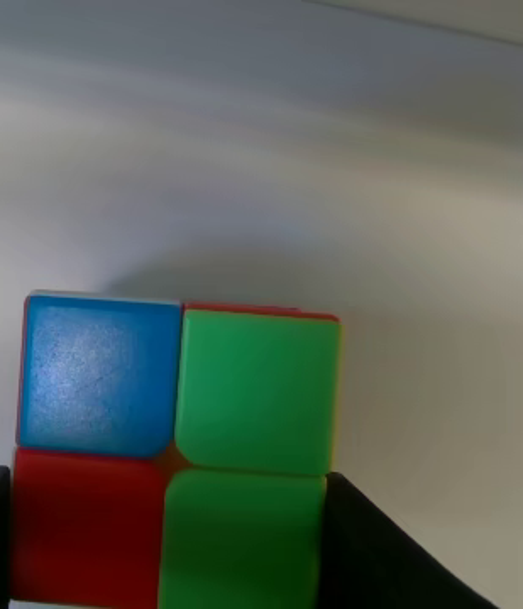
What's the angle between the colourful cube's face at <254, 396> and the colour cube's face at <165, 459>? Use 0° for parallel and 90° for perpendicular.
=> 1°
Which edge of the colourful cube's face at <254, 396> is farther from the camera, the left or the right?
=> Right
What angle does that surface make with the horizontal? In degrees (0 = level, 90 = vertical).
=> 17°
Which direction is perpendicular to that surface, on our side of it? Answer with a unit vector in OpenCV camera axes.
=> [0.17, -0.02, -0.99]
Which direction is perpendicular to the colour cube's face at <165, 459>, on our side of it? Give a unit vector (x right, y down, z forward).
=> [0.15, -0.04, -0.99]
